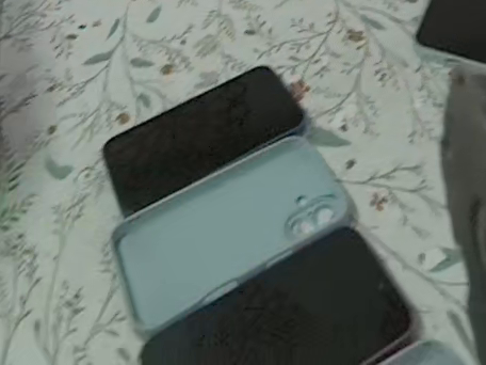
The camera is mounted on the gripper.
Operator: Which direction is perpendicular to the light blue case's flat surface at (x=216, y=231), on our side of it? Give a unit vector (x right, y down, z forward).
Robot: (-0.13, -0.68, -0.72)
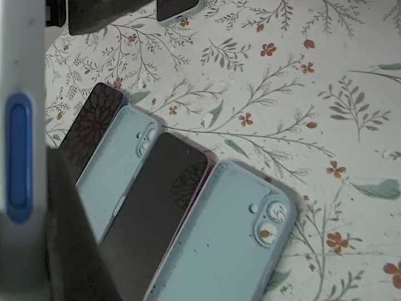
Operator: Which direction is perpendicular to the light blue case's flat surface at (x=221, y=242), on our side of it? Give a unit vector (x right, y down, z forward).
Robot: (-0.50, -0.44, -0.75)
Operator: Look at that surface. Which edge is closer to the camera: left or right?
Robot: Right
